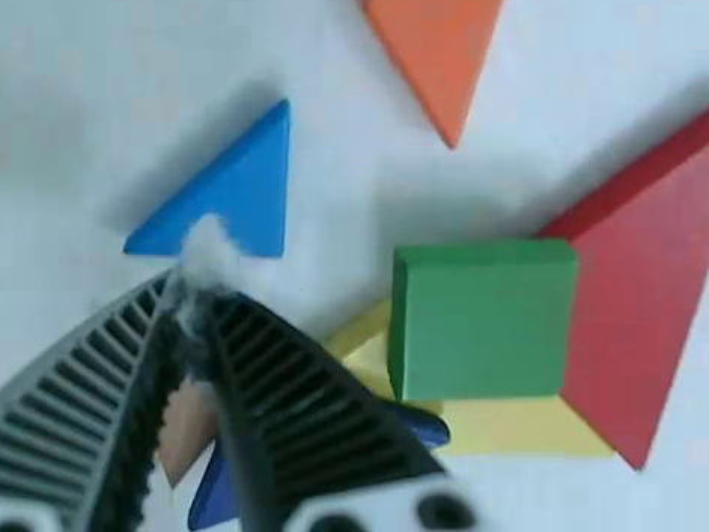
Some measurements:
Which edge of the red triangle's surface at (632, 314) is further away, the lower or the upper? the lower edge
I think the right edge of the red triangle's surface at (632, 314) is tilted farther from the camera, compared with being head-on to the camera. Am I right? yes
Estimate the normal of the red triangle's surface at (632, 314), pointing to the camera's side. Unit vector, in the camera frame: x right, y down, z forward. x=0.19, y=0.49, z=-0.85
